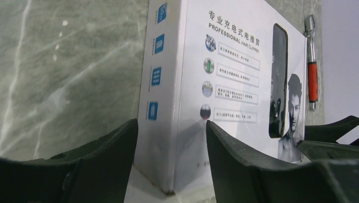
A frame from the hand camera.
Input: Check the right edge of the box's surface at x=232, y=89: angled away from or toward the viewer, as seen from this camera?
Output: Away
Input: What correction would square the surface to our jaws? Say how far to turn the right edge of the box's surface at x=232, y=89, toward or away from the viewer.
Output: Turn it 38 degrees toward the viewer
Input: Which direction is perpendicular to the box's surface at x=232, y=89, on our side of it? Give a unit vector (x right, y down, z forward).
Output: (0.62, 0.00, -0.79)
